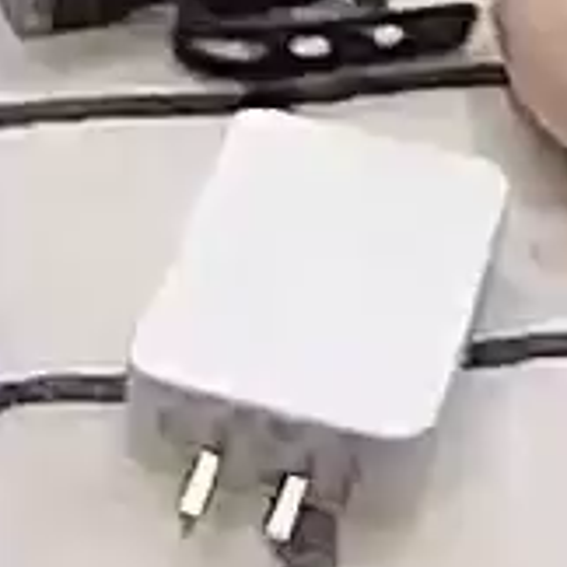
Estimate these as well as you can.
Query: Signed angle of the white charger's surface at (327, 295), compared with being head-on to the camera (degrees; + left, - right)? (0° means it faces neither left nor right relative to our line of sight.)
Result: -6
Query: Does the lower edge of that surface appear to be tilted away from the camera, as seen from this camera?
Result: no
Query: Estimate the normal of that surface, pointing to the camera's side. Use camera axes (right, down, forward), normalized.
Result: x=0.06, y=-0.60, z=-0.80
